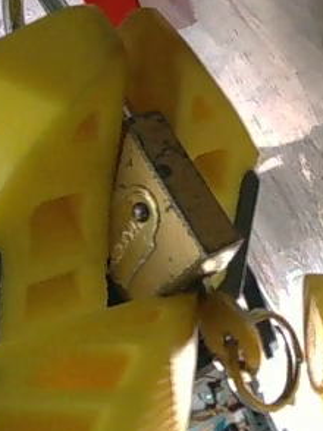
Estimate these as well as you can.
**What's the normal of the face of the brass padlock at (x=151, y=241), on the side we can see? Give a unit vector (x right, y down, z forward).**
[-0.72, 0.30, -0.63]

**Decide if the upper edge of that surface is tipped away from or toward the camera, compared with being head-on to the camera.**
toward the camera

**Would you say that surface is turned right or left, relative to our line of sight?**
left

